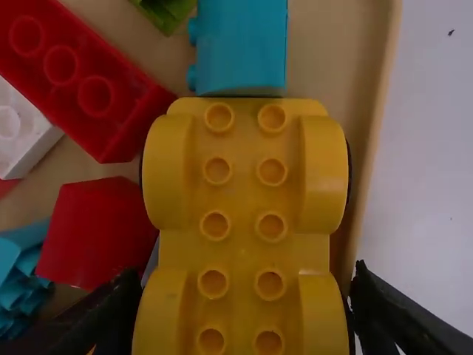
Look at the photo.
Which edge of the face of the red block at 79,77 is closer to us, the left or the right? Right
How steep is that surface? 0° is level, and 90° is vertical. 2 degrees
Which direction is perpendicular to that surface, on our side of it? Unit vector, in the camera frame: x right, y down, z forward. x=-0.13, y=0.07, z=-0.99
